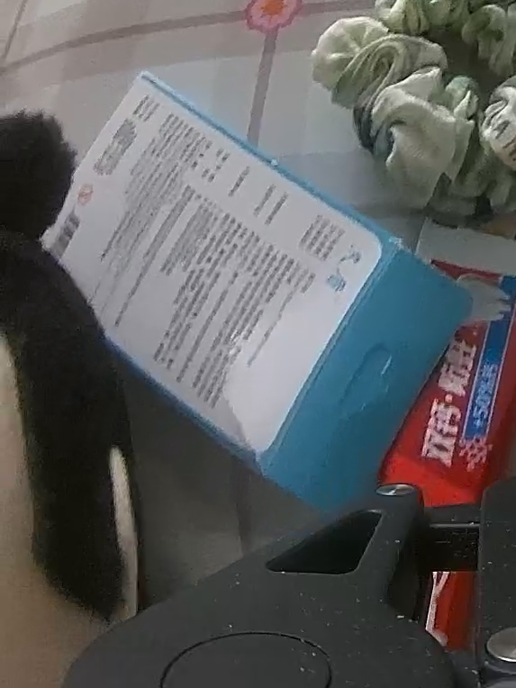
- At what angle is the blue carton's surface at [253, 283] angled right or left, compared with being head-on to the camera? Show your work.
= Normal (right, down, forward): x=-0.35, y=-0.18, z=-0.92
Result: 21 degrees left
